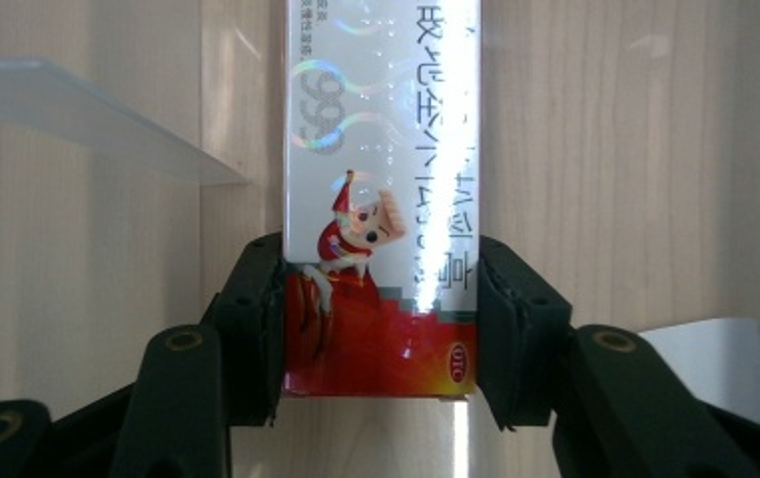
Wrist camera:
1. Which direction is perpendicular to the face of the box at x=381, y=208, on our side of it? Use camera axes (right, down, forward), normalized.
(0.06, 0.02, -1.00)
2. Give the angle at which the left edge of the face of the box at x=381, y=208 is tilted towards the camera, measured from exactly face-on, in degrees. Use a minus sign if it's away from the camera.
4
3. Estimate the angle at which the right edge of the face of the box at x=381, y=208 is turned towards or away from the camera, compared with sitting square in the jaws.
Towards by 3 deg.
